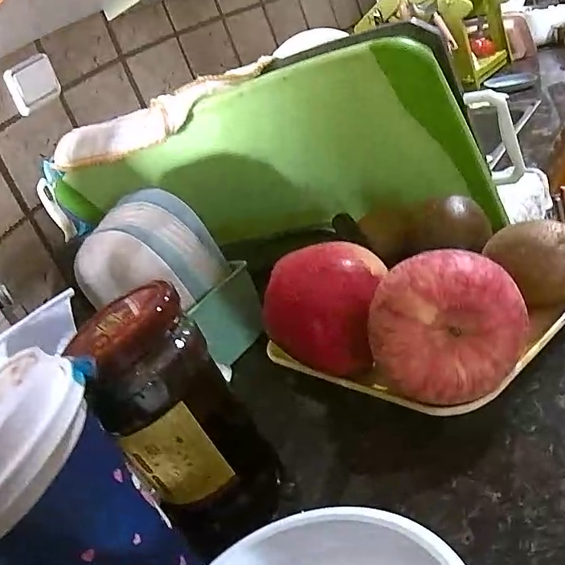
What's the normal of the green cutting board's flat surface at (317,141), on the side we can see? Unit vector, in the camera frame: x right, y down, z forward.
[-0.28, 0.80, -0.53]
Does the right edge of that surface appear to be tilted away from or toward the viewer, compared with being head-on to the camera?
Toward the viewer
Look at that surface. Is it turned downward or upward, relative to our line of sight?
Downward
